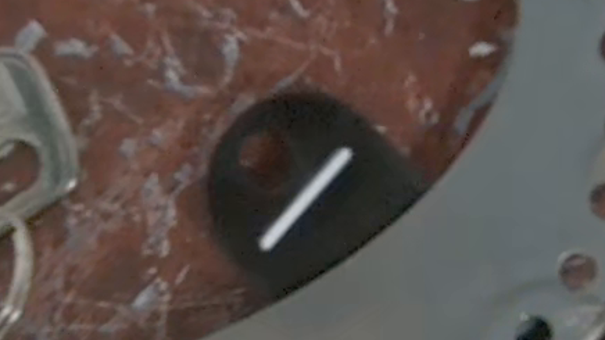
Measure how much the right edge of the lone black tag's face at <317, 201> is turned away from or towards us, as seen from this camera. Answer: Towards by 3 degrees.
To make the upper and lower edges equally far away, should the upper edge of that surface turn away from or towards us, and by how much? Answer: Turn it towards us by 9 degrees.
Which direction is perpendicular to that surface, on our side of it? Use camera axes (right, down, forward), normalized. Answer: (-0.07, -0.18, -0.98)
